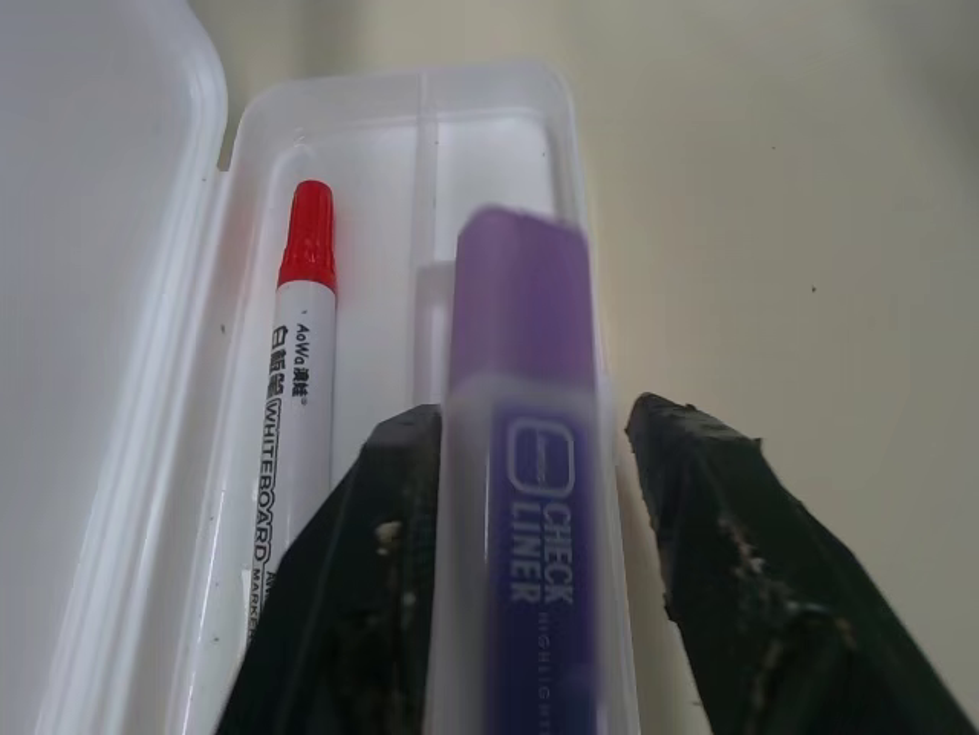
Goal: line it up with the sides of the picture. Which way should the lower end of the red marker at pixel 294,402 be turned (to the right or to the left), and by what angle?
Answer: Turn it 7° to the right.
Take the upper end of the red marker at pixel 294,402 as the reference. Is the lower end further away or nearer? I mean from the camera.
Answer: Nearer.
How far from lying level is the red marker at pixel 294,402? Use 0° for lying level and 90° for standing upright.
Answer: 1°.
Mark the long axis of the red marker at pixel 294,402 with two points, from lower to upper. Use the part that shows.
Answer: 268,635 and 321,182
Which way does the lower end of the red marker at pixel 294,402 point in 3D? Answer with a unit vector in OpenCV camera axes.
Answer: x=0.03, y=0.91, z=-0.42
